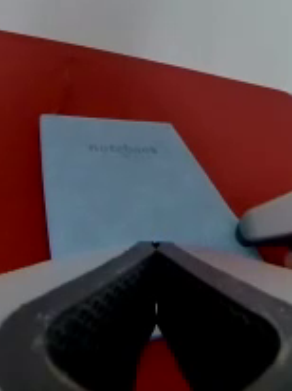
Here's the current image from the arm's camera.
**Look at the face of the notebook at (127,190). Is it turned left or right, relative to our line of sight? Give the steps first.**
Normal (right, down, forward): x=0.26, y=-0.67, z=-0.70
Result: right

